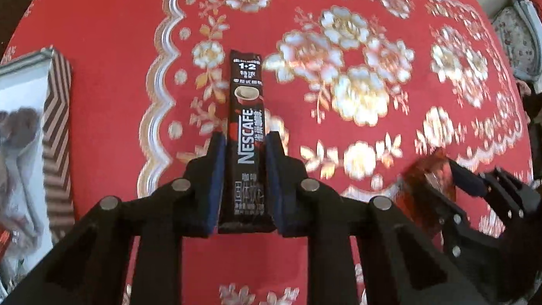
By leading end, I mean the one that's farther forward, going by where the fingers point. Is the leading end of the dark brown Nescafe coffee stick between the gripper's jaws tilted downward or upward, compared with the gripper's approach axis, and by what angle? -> 35 deg upward
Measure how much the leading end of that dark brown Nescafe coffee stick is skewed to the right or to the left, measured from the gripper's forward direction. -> 1 deg to the right
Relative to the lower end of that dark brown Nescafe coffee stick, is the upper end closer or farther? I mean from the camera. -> farther
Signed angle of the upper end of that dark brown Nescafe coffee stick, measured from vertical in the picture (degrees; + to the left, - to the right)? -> -1
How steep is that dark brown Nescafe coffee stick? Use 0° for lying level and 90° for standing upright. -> 12 deg
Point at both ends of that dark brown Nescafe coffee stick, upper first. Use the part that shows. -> column 246, row 50 and column 245, row 234
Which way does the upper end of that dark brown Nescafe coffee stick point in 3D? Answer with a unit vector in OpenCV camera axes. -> x=-0.04, y=-0.93, z=0.36
